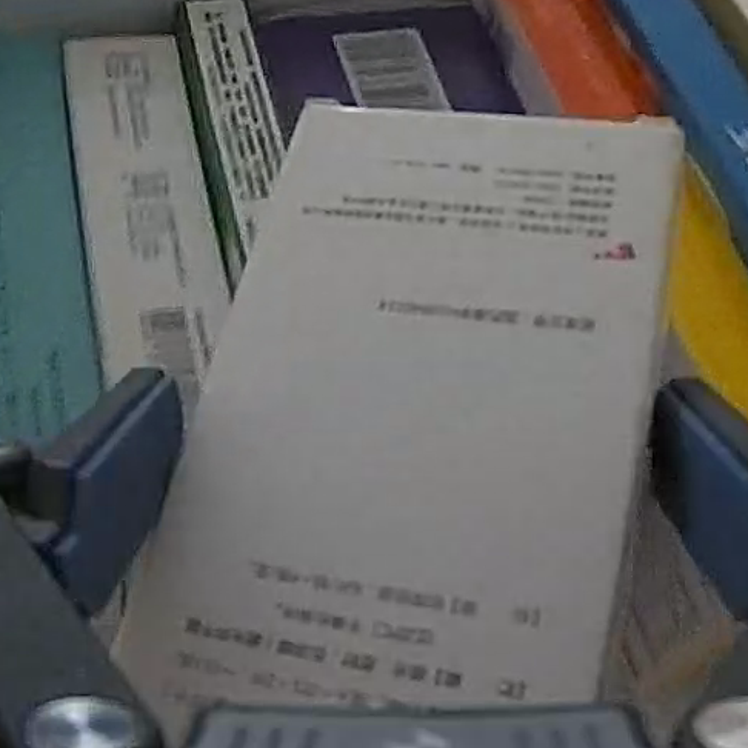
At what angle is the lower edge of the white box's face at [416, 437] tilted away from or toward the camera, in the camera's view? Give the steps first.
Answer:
Normal (right, down, forward): x=-0.15, y=-0.49, z=-0.86
Result: toward the camera by 26 degrees
